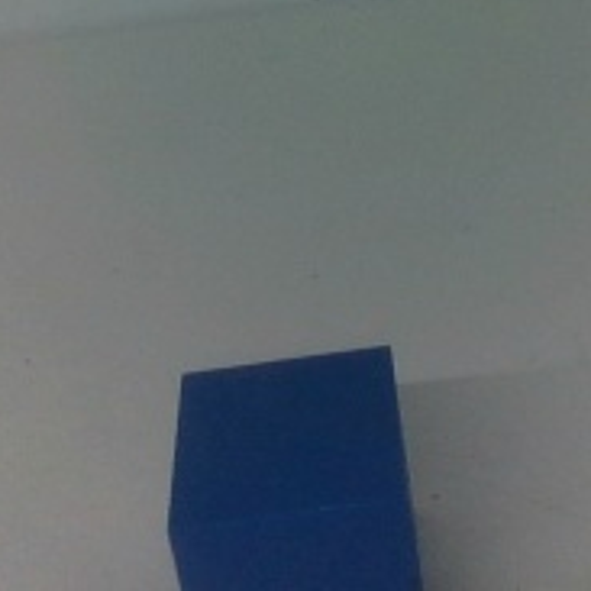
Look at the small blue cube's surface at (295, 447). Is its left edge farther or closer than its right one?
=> Farther.
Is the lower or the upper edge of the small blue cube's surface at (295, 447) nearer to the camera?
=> Lower.
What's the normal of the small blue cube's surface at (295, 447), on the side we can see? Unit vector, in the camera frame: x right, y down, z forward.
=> x=-0.15, y=-0.78, z=-0.61
